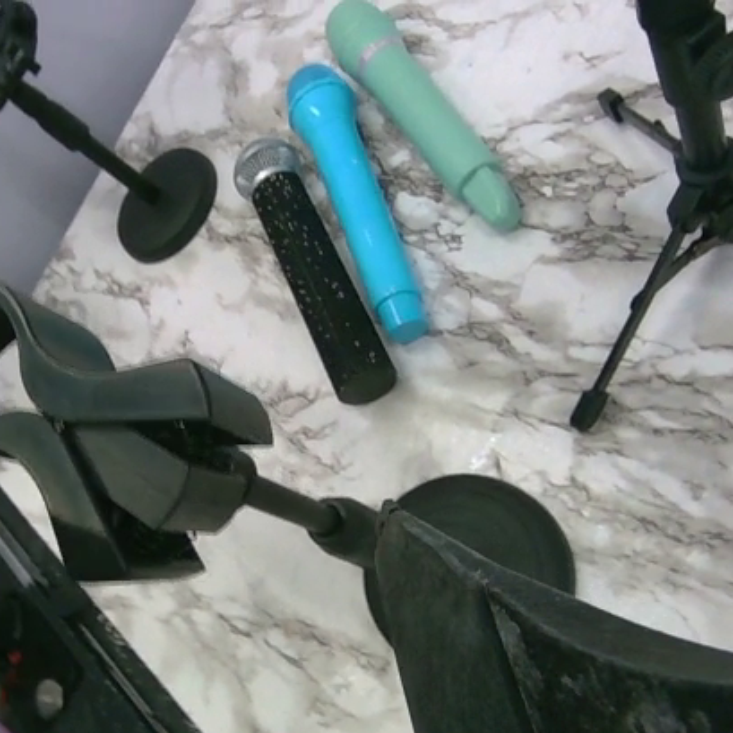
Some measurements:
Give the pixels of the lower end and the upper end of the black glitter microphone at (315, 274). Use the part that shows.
(376, 399) and (251, 144)
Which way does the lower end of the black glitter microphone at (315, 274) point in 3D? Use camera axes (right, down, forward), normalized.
[0.38, 0.78, -0.50]
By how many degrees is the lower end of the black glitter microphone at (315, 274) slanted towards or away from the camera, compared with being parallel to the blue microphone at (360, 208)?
3 degrees towards
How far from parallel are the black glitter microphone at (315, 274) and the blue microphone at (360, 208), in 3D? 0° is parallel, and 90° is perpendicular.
6 degrees
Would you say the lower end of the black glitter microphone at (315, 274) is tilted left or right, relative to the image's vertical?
right
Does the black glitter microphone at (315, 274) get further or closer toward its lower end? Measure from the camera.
closer
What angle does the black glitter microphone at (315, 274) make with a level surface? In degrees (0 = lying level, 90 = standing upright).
2 degrees
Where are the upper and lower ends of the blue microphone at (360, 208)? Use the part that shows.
(302, 68) and (414, 340)
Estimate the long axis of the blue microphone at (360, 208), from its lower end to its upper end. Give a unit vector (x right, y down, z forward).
[-0.31, -0.84, 0.45]
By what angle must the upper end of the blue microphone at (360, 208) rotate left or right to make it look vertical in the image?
turn it 22 degrees right
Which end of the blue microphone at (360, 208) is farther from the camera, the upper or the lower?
upper
